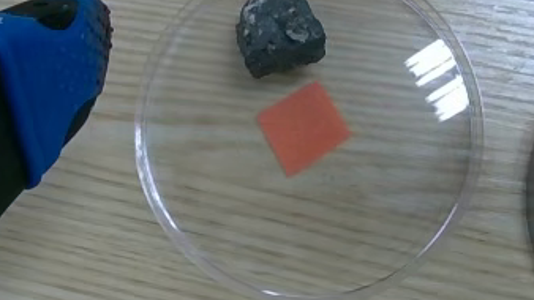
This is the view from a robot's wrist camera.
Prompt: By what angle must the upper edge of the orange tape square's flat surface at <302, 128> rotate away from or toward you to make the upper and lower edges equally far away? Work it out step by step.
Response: Normal (right, down, forward): x=-0.06, y=-0.09, z=-0.99
Result: Turn it 7 degrees toward me

